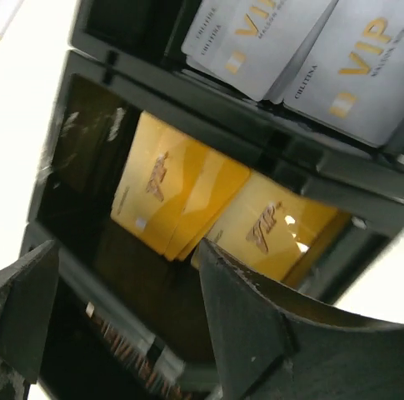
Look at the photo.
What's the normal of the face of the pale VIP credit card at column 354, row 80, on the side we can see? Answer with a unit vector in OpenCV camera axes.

x=-0.44, y=0.19, z=-0.87

